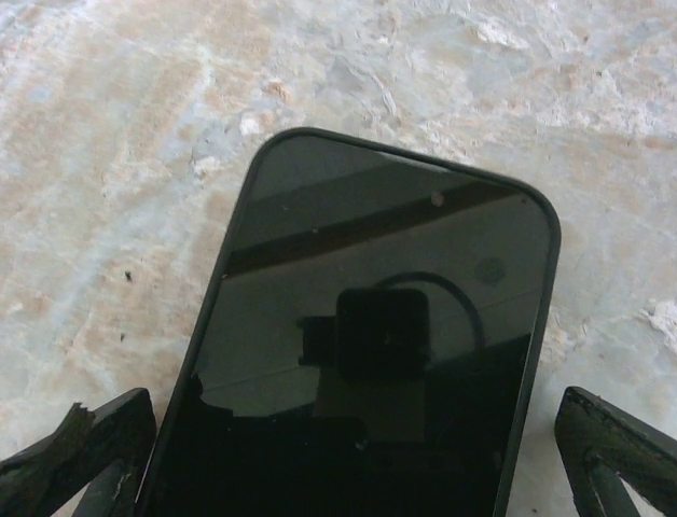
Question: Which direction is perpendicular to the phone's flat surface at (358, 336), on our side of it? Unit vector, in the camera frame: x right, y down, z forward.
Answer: x=-0.04, y=-0.18, z=-0.98

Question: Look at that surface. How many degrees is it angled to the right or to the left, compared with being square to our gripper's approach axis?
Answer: 1 degree right

